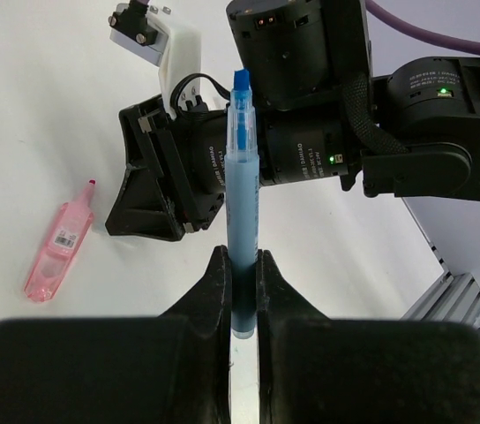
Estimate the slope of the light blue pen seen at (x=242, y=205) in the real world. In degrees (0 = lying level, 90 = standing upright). 42 degrees
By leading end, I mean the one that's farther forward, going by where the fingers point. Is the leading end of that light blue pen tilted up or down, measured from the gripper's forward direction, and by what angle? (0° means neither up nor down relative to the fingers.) 65 degrees up
